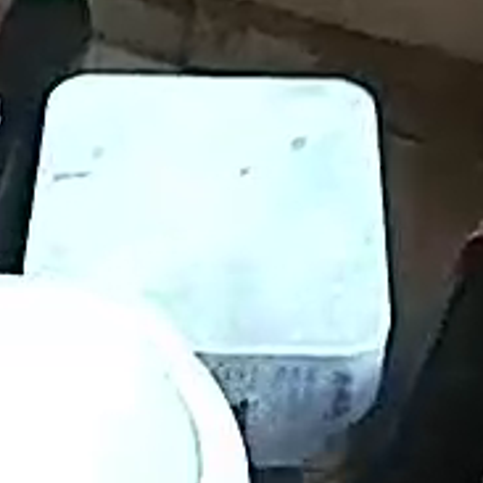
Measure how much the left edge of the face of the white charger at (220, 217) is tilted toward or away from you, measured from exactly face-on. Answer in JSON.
{"direction": "toward", "degrees": 3}

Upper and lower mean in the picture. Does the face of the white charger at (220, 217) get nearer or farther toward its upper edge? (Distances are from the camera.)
Farther

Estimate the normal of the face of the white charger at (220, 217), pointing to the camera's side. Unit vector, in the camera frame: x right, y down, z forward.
[0.05, -0.69, -0.72]

